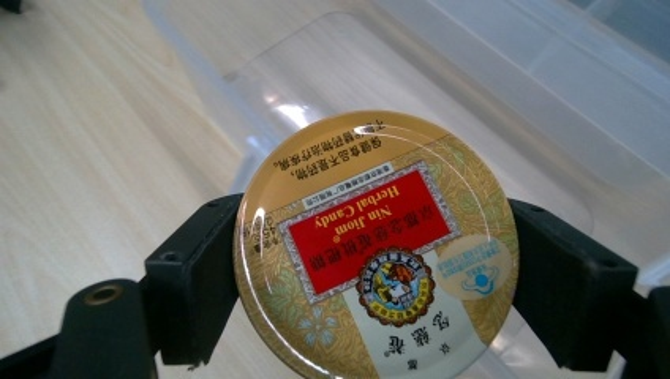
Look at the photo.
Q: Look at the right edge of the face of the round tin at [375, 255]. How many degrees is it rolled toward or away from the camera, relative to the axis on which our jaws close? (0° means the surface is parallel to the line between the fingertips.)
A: 0°
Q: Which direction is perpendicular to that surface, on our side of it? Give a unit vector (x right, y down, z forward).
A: x=0.02, y=-0.22, z=-0.98
